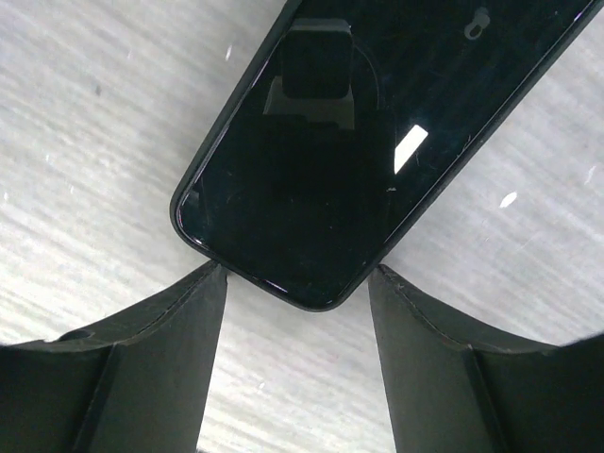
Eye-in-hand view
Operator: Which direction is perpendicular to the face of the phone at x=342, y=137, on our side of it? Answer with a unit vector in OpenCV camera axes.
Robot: [0.00, 0.34, -0.94]
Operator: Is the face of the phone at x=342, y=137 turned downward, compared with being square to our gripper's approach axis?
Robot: nope
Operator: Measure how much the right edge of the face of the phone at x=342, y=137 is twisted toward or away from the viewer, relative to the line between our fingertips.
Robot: 0°
